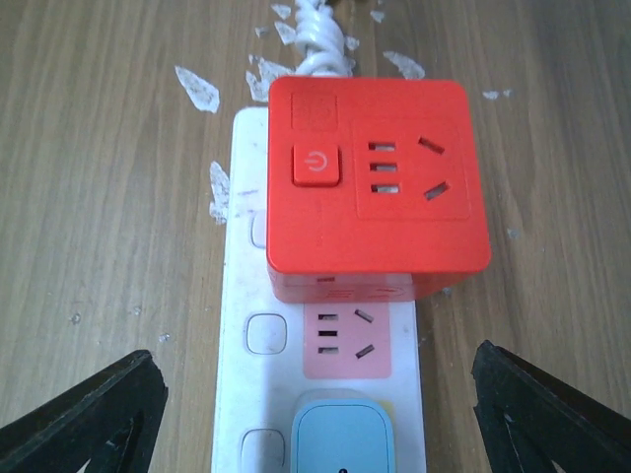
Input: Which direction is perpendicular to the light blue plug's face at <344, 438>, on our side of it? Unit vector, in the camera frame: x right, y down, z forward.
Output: x=0.04, y=-0.30, z=-0.95
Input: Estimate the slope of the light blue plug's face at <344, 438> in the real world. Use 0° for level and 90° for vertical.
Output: 1 degree
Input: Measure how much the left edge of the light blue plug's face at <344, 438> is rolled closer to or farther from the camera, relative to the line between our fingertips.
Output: closer by 3 degrees
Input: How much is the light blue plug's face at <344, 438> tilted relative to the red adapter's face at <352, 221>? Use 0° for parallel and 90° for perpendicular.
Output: 2 degrees
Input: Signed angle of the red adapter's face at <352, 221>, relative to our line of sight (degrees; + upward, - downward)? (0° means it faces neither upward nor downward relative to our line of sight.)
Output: 18
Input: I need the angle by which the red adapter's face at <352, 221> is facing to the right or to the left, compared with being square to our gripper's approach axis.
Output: right by 6 degrees
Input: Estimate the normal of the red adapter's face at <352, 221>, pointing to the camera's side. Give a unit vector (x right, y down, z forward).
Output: x=0.07, y=-0.27, z=-0.96
